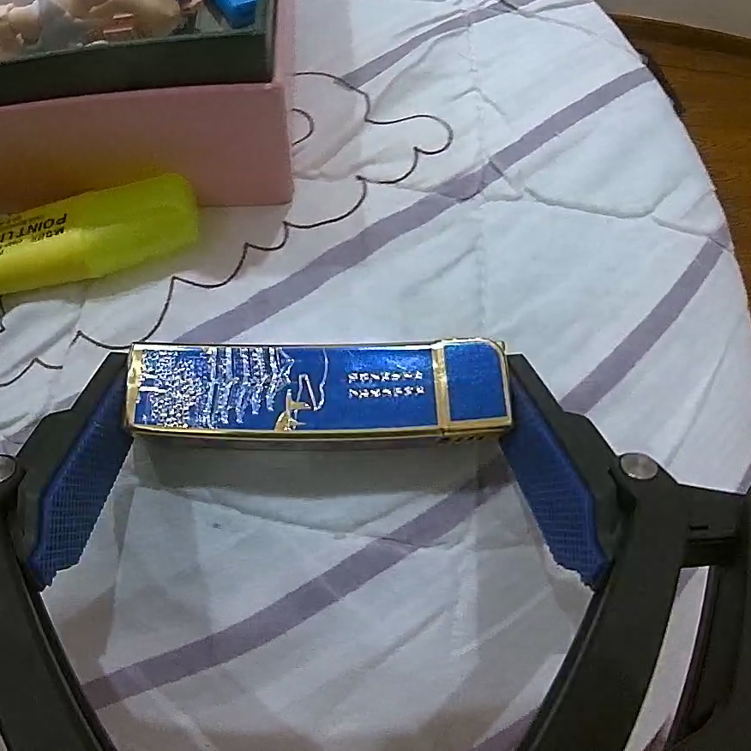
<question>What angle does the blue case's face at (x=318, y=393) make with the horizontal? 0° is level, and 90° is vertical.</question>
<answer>1°.</answer>
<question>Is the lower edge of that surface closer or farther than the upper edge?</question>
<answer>Closer.</answer>
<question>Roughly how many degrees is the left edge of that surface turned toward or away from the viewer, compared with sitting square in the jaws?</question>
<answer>Away by 3°.</answer>
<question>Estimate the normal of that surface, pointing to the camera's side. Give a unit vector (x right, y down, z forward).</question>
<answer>x=0.06, y=-0.27, z=-0.96</answer>
